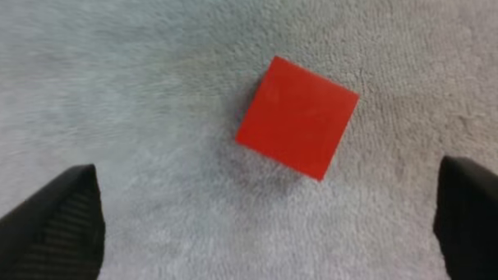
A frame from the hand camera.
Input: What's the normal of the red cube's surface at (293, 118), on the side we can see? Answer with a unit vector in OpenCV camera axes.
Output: [0.02, -0.05, -1.00]
